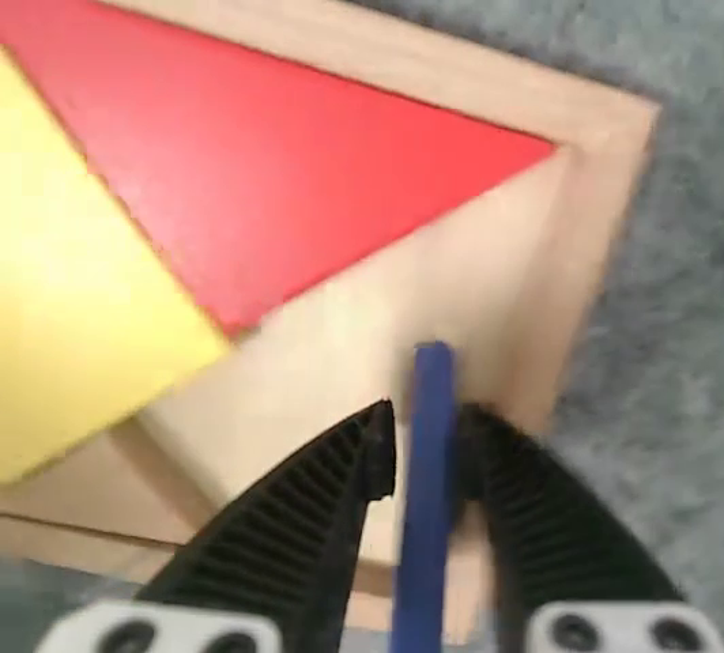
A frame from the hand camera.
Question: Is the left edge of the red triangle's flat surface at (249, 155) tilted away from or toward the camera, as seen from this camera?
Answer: away

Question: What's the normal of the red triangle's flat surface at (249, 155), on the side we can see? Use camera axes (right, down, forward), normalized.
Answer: (-0.12, 0.35, -0.93)

